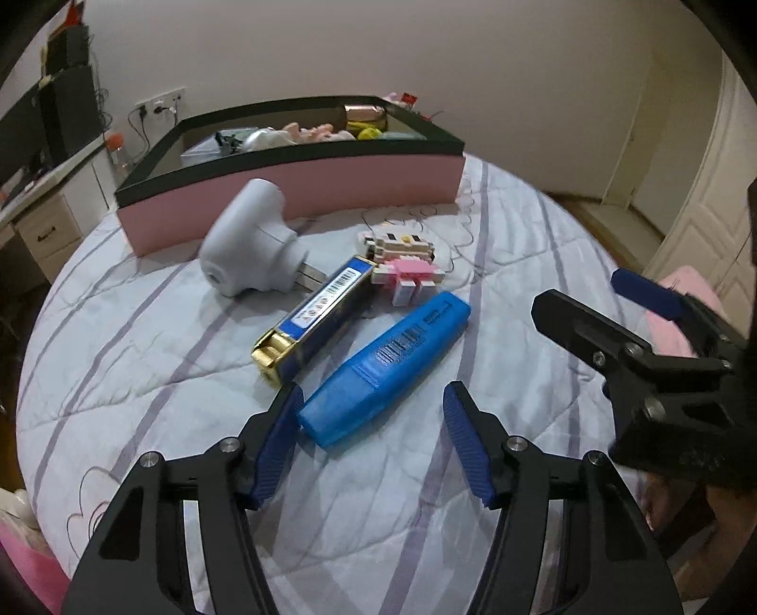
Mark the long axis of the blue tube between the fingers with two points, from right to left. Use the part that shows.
461,297 and 309,434
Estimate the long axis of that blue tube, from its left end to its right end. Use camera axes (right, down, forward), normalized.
x=0.67, y=-0.50, z=0.55
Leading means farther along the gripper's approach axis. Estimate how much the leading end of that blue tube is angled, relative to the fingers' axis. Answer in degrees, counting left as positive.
-48
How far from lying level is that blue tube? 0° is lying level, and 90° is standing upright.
1°
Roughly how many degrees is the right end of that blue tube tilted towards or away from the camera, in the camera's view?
away by 31°
